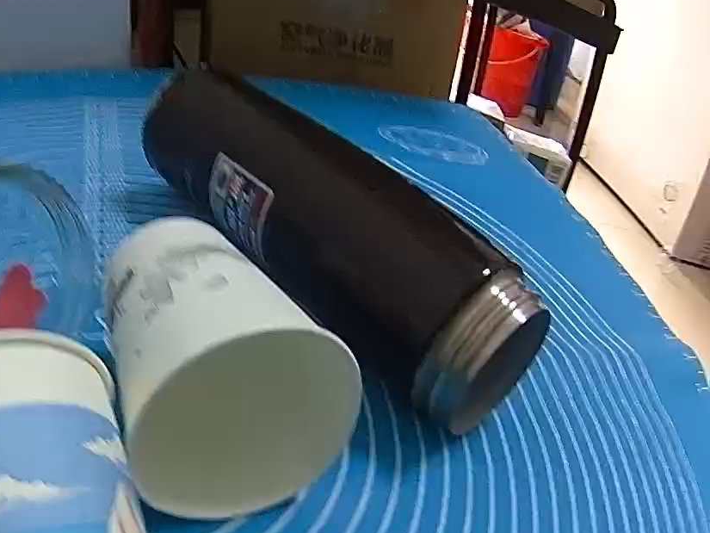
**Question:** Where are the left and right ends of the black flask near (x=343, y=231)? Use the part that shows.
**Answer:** (x=161, y=90) and (x=506, y=394)

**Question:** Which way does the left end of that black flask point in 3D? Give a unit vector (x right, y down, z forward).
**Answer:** (-0.65, -0.58, 0.48)

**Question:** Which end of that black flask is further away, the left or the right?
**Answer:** left

